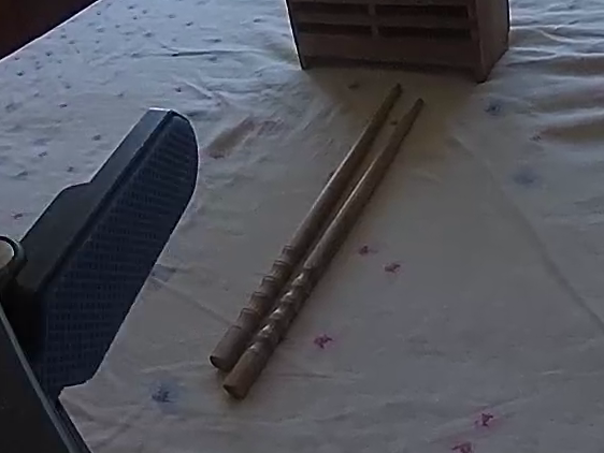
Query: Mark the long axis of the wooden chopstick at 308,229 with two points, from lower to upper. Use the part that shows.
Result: 217,369 and 400,85
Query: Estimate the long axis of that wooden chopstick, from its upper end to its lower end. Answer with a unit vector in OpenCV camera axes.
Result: x=-0.40, y=0.60, z=-0.69
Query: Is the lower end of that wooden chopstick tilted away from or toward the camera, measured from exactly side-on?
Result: Toward
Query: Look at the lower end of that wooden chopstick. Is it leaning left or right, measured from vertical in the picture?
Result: Left
